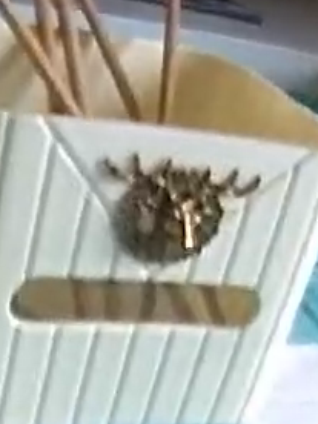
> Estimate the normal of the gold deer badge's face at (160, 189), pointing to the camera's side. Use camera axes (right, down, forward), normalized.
[0.37, 0.43, -0.82]
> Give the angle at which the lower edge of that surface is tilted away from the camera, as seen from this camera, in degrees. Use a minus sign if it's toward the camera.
26
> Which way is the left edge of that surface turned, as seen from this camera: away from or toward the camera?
Toward
